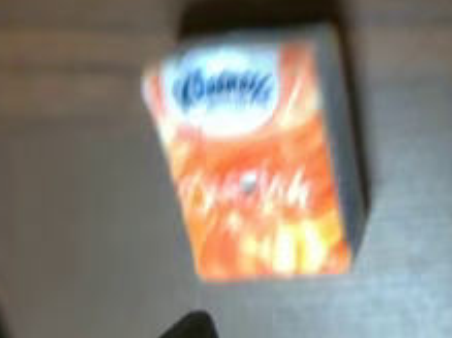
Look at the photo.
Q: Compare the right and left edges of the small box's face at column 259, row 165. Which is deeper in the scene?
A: the left edge
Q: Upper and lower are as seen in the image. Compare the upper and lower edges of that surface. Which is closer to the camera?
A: the upper edge
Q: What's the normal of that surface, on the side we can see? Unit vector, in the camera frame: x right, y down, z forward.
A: [-0.30, 0.38, -0.88]
